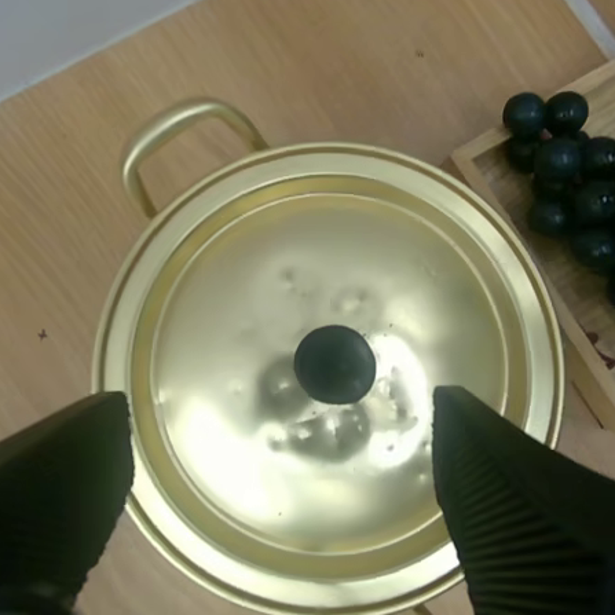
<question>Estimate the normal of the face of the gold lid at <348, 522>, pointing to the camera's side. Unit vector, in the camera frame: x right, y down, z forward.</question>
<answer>[0.01, -0.10, -1.00]</answer>
